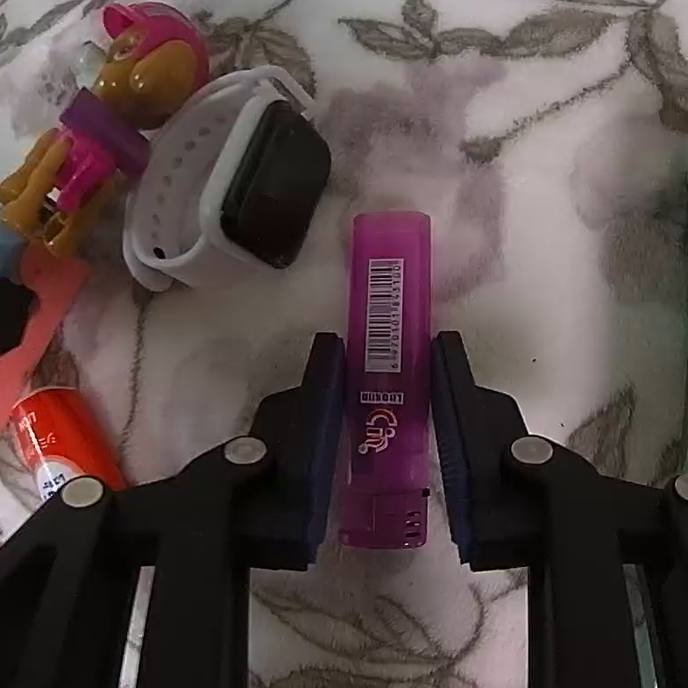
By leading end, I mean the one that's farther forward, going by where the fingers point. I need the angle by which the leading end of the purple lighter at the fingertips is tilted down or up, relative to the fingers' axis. Up by 59°
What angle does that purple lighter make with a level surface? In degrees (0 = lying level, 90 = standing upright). 3°
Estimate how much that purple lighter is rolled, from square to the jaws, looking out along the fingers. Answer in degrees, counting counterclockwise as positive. -1
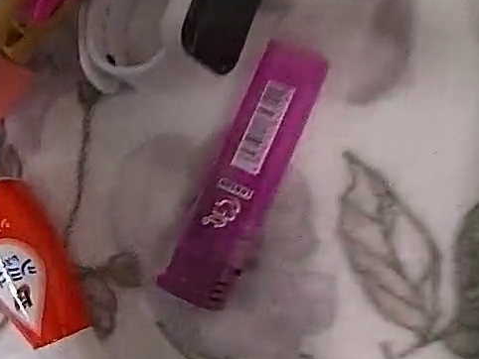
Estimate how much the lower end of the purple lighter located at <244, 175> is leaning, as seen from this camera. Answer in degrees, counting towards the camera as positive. -2
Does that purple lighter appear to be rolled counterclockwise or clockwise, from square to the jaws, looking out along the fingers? Clockwise
